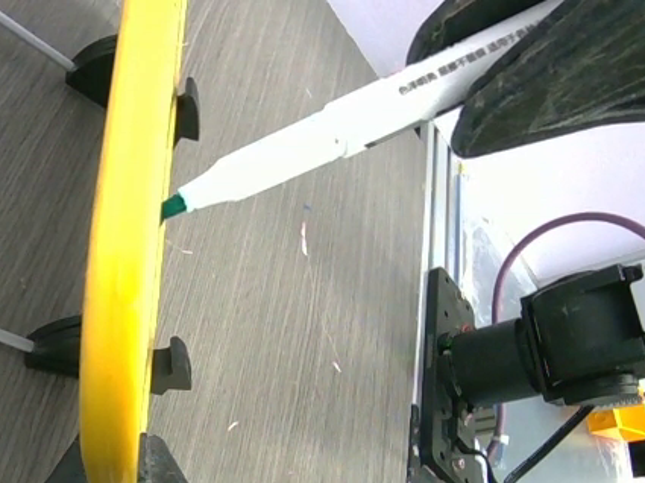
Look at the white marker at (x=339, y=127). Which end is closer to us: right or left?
Left
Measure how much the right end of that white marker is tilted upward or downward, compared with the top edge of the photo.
Up by 26 degrees
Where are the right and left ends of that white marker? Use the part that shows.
(x=564, y=15) and (x=162, y=215)
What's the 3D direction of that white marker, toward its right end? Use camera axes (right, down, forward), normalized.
[0.90, -0.41, 0.16]
